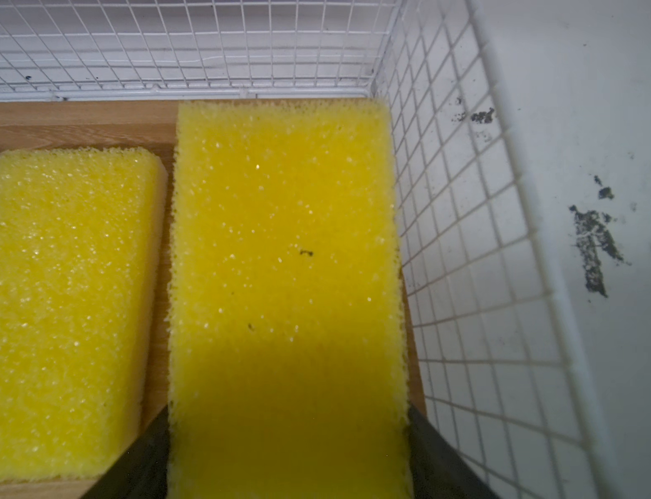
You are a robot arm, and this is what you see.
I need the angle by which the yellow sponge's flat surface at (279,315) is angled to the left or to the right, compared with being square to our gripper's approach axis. 2 degrees to the left
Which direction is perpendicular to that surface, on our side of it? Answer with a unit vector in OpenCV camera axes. [0.11, -0.12, -0.99]
